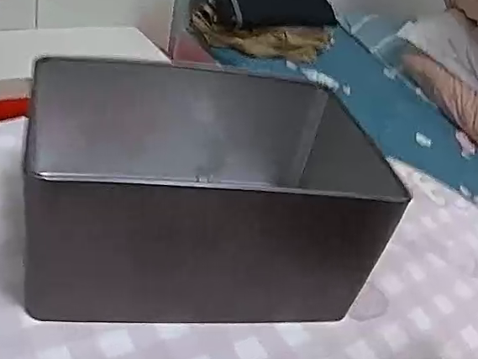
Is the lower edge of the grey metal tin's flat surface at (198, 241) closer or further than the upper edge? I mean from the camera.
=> Further
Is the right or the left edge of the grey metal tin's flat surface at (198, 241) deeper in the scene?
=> Right
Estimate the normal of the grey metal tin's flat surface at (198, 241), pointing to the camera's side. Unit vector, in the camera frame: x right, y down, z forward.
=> (0.25, 0.60, -0.76)
